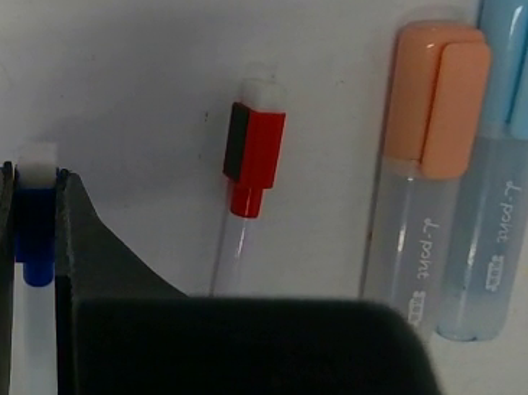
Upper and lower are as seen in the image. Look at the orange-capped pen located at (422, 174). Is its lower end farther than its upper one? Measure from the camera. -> yes
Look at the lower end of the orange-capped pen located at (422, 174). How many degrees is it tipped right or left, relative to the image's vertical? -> left by 11 deg
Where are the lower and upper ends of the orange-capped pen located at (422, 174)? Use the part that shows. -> (392, 326) and (450, 22)
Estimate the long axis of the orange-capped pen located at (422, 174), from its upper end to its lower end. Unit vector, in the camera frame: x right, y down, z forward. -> (-0.11, 0.91, 0.40)
